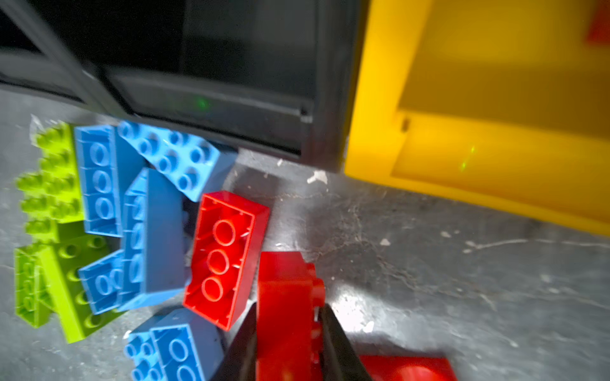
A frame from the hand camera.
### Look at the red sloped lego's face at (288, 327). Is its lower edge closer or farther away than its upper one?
farther away

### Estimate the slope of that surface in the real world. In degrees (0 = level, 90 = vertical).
21 degrees

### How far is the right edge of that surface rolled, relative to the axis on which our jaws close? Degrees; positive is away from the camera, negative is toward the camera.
2

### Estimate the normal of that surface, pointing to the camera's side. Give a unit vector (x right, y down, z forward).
(0.11, 0.15, -0.98)

